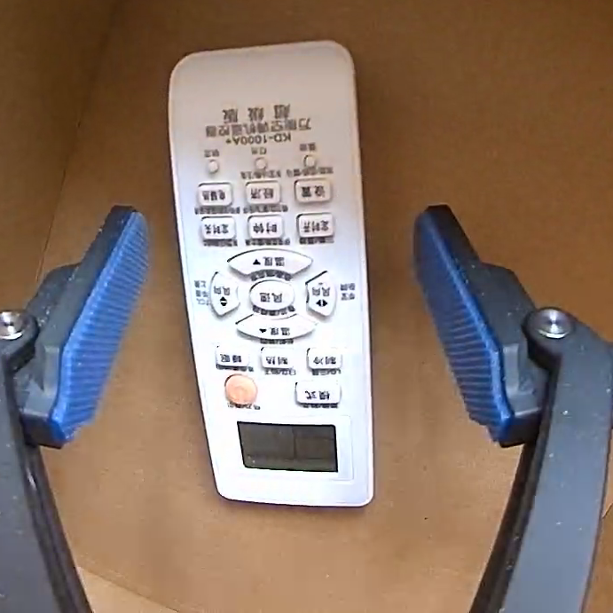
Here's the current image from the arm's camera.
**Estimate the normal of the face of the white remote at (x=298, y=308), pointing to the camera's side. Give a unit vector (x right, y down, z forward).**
[-0.14, 0.37, -0.92]

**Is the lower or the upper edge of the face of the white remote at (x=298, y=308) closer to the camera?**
upper

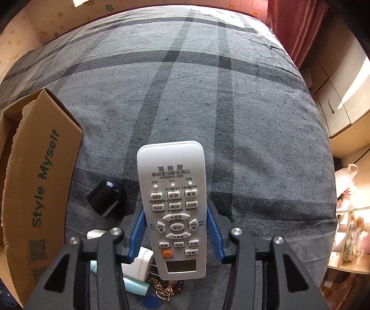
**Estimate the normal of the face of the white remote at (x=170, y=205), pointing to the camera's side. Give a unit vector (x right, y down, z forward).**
[0.05, 0.06, -1.00]

